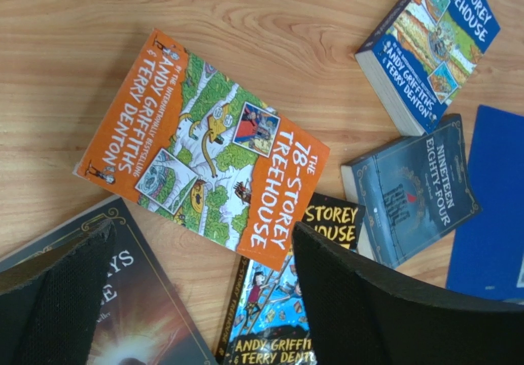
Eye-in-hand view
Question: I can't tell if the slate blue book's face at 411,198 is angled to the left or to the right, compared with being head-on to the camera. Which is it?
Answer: Right.

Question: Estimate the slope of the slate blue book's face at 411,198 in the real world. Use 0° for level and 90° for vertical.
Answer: 5 deg.

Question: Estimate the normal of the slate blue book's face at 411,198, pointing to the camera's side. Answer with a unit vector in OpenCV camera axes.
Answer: [0.53, 0.04, -0.85]

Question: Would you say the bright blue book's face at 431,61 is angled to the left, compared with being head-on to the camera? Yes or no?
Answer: No.

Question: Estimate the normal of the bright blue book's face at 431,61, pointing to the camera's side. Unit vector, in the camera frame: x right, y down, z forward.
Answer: [0.53, 0.07, -0.85]

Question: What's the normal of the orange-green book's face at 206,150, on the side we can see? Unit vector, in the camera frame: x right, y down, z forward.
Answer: [0.53, 0.01, -0.84]

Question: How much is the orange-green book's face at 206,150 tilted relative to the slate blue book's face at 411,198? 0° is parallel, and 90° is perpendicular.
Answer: 2 deg.

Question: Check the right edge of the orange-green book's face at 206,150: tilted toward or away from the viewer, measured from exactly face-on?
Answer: Away.

